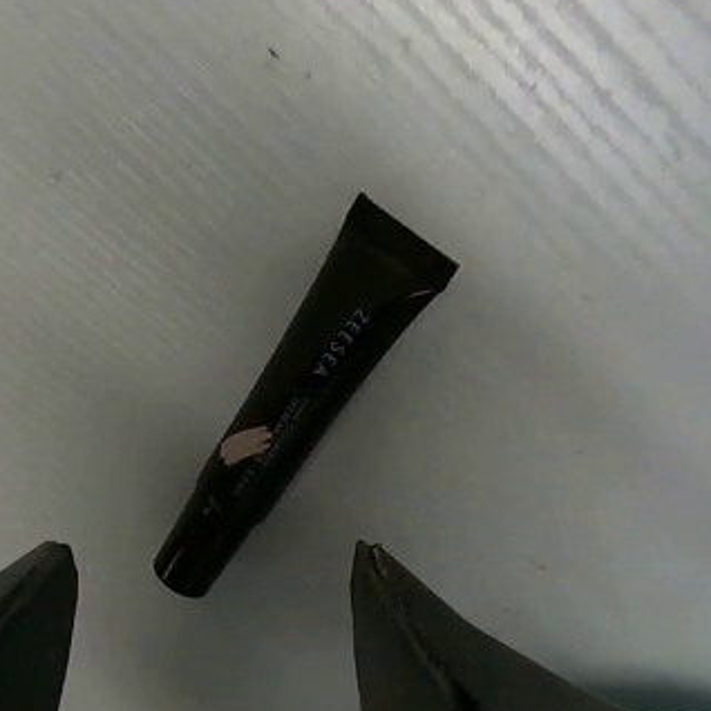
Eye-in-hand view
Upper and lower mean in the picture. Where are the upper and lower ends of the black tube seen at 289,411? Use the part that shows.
412,228 and 169,588
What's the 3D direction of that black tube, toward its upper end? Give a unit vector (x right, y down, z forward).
(0.55, -0.80, -0.22)
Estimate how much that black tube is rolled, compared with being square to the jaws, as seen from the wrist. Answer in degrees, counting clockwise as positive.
33
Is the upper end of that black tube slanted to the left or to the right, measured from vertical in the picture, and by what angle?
34 degrees to the right.
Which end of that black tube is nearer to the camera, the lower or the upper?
The upper end.
